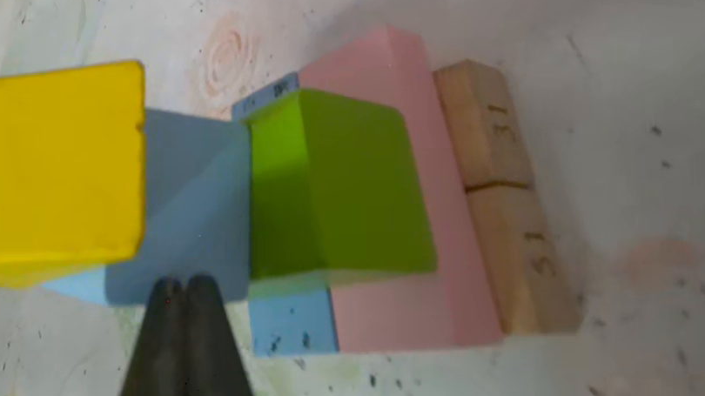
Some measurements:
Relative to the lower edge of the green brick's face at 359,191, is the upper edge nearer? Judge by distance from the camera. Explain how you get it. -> Normal (right, down, forward): x=0.73, y=-0.21, z=-0.65
Result: no
